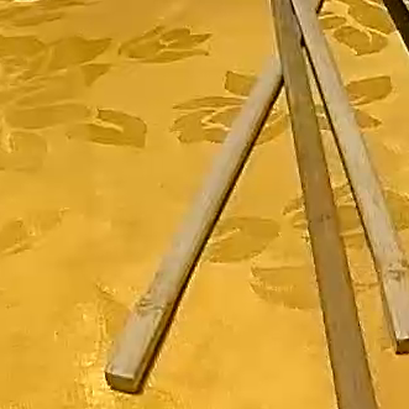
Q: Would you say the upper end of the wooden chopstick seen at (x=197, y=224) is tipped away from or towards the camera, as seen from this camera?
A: Away
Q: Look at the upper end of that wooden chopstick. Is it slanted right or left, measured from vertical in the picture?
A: Right
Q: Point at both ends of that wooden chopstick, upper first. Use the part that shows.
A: (x=282, y=60) and (x=117, y=390)
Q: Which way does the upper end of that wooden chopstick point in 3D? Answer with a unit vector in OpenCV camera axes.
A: x=0.32, y=-0.64, z=0.70
